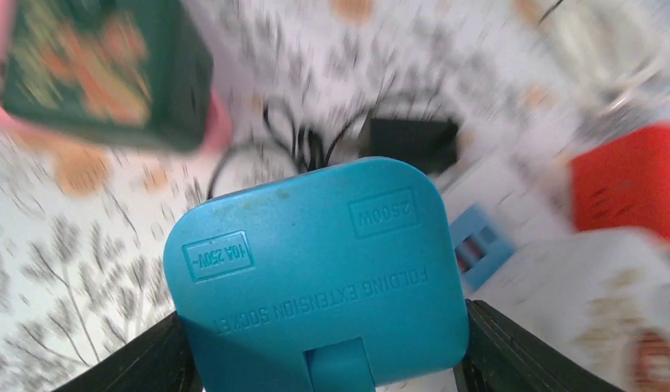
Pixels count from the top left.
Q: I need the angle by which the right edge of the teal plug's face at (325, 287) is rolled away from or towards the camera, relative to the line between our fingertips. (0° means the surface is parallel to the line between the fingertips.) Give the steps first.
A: Normal (right, down, forward): [0.03, 0.05, -1.00]
Line between the fingertips: [1.00, -0.01, -0.01]
Result: 2° away
